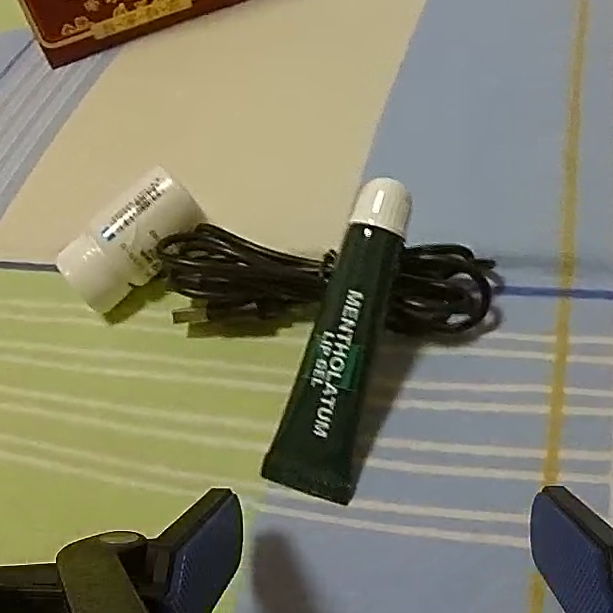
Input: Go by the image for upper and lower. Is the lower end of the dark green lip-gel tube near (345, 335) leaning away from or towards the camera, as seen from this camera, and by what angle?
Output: Towards the camera by 7°
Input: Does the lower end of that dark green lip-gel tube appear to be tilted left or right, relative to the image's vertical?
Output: Left
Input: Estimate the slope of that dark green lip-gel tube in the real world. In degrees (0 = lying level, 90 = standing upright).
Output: 23°
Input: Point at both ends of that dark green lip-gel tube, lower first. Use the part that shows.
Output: (304, 493) and (387, 178)
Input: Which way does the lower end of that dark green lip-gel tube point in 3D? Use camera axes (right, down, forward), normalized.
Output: (-0.26, 0.95, -0.15)
